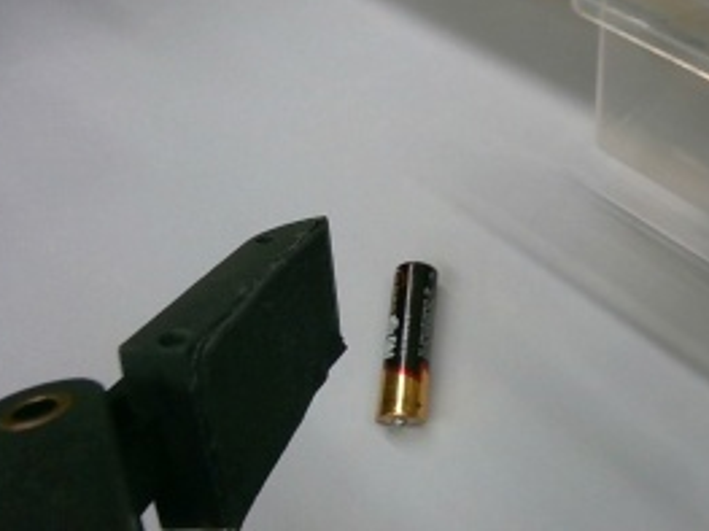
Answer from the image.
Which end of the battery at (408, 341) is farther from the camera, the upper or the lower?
upper
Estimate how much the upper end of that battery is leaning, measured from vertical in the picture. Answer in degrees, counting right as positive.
6
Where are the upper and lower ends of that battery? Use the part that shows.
(417, 262) and (399, 424)
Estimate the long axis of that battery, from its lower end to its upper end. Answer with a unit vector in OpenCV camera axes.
[0.14, -0.90, 0.41]
